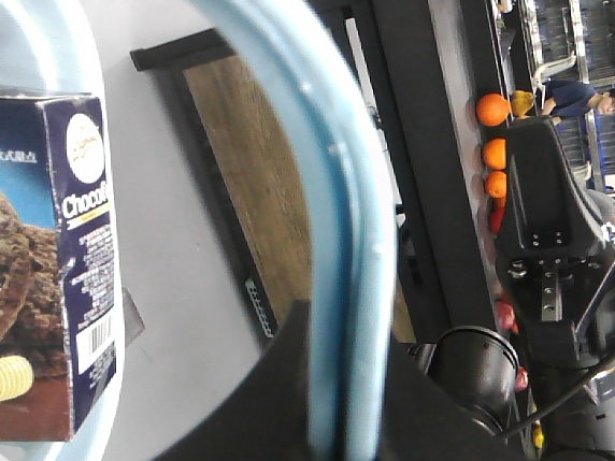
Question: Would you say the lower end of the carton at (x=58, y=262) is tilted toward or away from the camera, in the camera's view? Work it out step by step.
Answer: Ends: lower (x=61, y=440); upper (x=54, y=92)
Axis, upper to lower (right, down, forward): [-0.06, 0.97, 0.23]
Result: Away.

